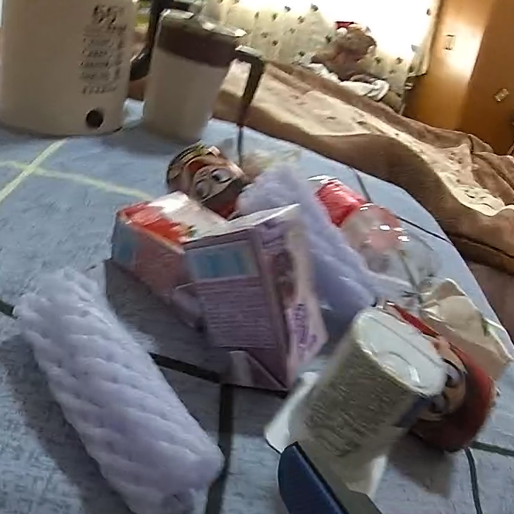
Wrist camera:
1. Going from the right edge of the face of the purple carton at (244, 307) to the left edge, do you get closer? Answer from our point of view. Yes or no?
No.
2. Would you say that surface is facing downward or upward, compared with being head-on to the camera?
Down.
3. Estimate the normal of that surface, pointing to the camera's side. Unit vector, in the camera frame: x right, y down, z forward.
[-0.42, 0.31, -0.85]
